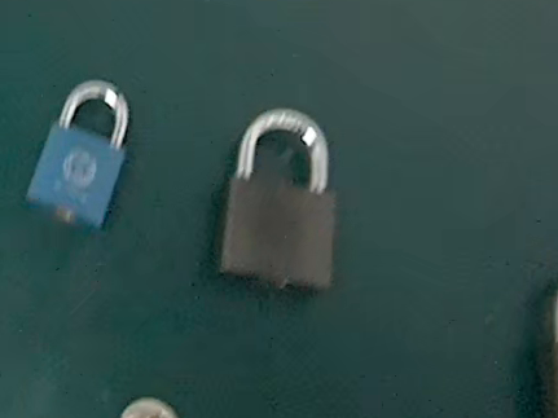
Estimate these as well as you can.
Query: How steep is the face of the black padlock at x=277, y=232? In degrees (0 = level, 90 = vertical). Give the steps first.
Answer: Normal (right, down, forward): [0.32, -0.30, -0.90]
Up: [0.33, -0.28, -0.90]
Result: 1°
